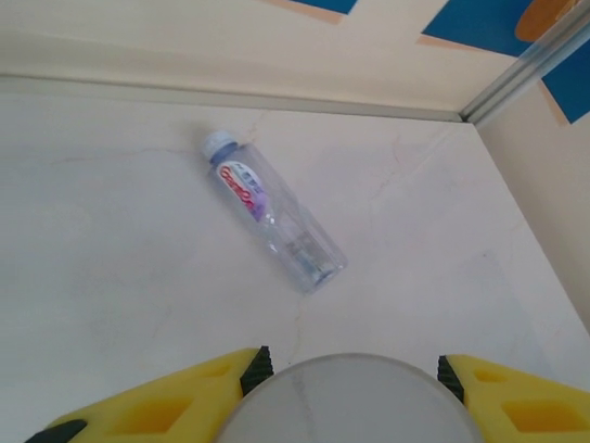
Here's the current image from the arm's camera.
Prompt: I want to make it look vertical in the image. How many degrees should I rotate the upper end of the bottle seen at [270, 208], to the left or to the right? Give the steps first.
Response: Ends: upper [212, 133]; lower [327, 281]
Result: Turn it 38 degrees right.

